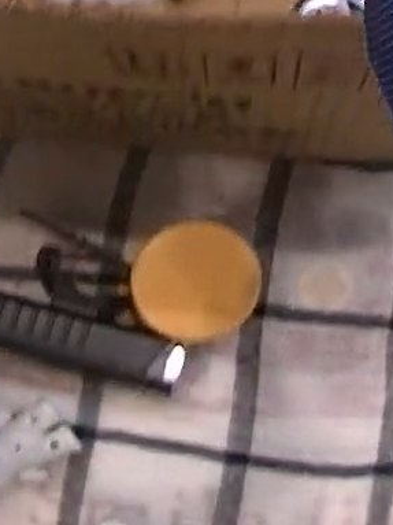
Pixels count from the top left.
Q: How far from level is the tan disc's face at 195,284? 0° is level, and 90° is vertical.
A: 2°
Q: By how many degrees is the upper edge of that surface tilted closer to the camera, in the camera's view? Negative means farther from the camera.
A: -1
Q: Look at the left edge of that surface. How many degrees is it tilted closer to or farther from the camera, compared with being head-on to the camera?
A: farther from the camera by 4°
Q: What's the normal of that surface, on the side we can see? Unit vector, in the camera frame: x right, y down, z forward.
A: [-0.06, -0.05, -1.00]
